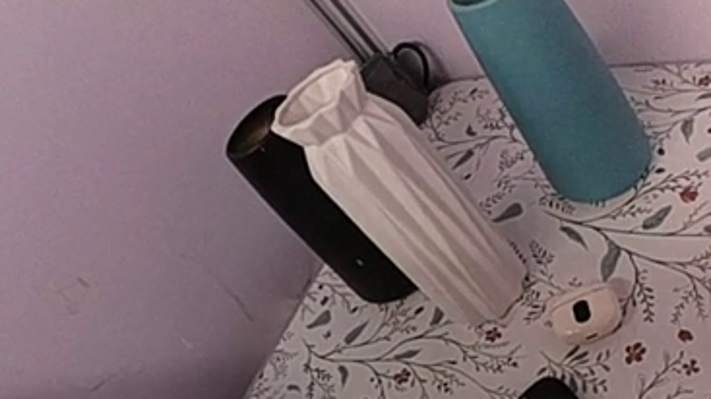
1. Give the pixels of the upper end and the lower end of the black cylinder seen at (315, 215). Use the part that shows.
(232, 127) and (397, 304)
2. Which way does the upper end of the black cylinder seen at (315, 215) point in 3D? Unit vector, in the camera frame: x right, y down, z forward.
(-0.57, -0.67, -0.48)
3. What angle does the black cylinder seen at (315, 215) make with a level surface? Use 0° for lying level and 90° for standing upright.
86 degrees
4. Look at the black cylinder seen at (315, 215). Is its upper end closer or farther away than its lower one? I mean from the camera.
closer
